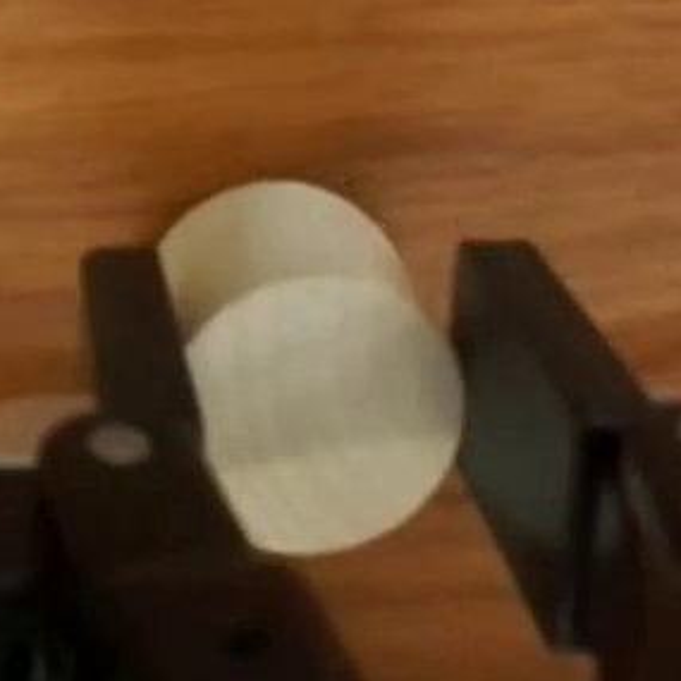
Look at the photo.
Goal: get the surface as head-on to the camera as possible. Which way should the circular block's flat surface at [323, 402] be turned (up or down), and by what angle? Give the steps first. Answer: Normal (right, down, forward): (0.22, 0.18, -0.96)
Result: turn it 13° up
